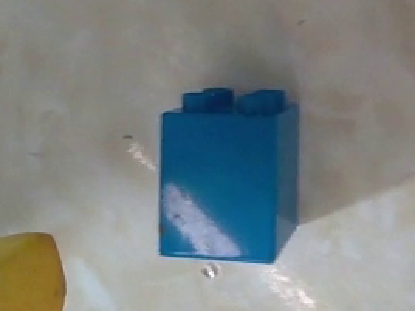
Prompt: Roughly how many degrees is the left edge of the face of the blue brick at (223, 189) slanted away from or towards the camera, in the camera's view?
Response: away by 13°

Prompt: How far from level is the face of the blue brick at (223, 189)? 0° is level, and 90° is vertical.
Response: 5°

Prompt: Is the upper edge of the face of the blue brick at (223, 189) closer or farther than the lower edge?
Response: closer

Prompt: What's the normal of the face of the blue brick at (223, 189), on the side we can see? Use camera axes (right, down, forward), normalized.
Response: x=-0.25, y=0.13, z=-0.96

